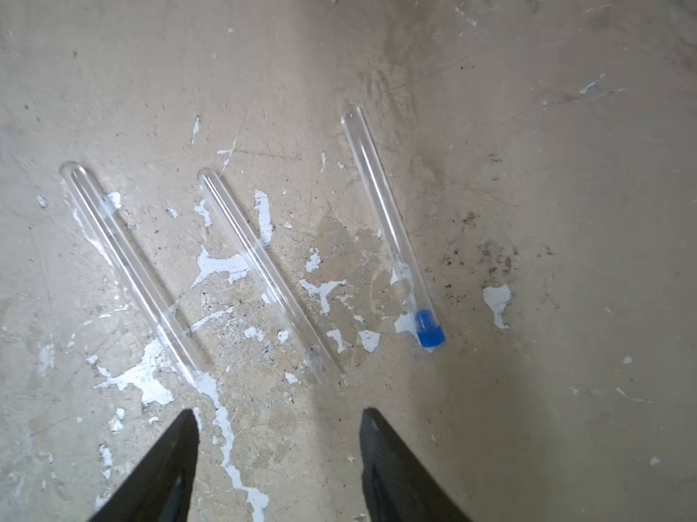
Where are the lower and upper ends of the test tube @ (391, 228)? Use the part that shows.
(436, 350) and (348, 109)
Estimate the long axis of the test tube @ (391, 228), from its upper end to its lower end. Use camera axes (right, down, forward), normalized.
(0.35, 0.93, 0.06)
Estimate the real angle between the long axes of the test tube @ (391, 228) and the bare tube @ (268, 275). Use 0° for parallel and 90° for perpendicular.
13°
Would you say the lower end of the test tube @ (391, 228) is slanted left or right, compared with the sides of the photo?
right
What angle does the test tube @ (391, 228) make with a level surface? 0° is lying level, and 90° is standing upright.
1°
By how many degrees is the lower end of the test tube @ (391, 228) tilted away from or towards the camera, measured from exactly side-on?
away from the camera by 1°
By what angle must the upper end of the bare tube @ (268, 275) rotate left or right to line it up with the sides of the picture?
turn it right by 32°
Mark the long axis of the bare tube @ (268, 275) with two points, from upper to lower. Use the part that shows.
(201, 169) and (336, 383)
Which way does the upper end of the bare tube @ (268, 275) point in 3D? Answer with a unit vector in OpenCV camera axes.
(-0.54, -0.83, -0.15)
